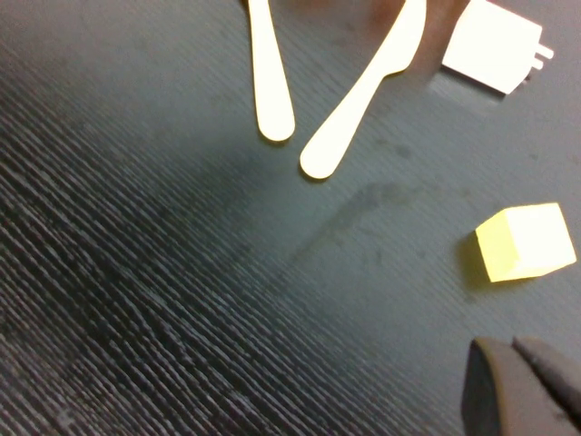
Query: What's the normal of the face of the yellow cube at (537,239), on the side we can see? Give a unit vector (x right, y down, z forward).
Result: x=0.16, y=-0.33, z=-0.93
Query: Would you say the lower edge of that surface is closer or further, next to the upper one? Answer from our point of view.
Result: Closer.
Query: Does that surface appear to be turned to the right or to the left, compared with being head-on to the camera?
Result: Right.
